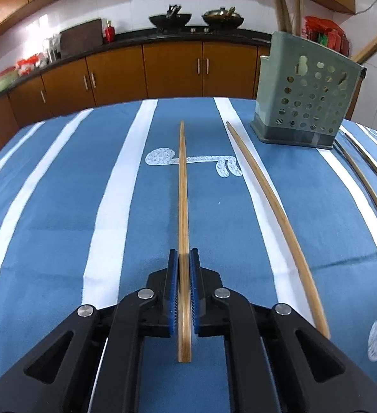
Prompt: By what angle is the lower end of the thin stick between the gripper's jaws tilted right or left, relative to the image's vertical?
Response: right by 1 degree

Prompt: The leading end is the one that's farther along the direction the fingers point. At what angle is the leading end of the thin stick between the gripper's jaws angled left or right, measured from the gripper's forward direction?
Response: left by 1 degree

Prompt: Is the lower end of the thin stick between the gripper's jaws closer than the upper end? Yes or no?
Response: yes

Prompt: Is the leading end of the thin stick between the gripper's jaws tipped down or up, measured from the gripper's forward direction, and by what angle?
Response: up by 33 degrees

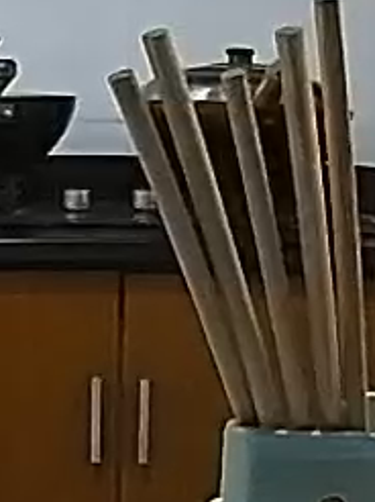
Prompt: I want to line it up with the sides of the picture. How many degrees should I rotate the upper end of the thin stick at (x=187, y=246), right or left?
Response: turn it right by 20 degrees

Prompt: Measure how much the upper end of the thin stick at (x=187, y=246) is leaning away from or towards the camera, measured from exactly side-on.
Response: towards by 24 degrees

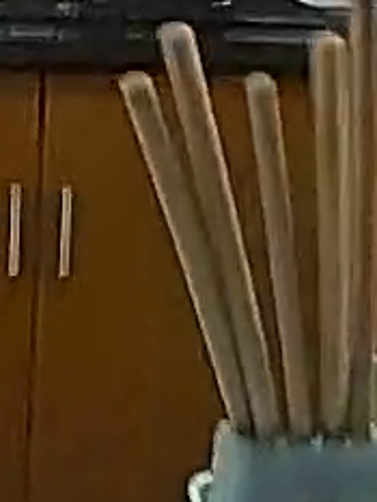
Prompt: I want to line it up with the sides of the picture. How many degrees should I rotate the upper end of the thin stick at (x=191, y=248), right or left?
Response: turn it right by 17 degrees

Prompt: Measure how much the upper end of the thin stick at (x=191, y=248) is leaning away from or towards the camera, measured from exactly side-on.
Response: towards by 33 degrees

